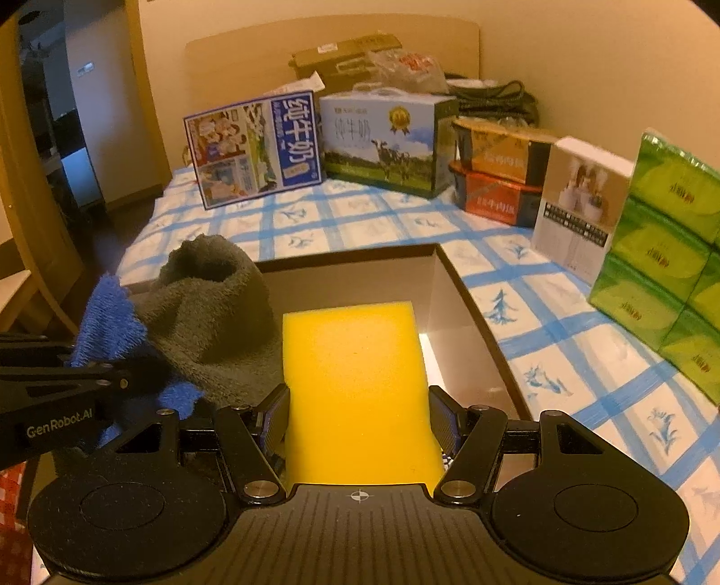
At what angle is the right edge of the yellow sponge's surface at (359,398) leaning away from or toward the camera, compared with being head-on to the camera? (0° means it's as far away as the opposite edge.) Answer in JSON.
{"direction": "toward", "degrees": 1}
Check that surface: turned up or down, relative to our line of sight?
up
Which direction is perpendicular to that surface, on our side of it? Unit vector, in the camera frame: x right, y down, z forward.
[-0.02, -0.56, -0.83]
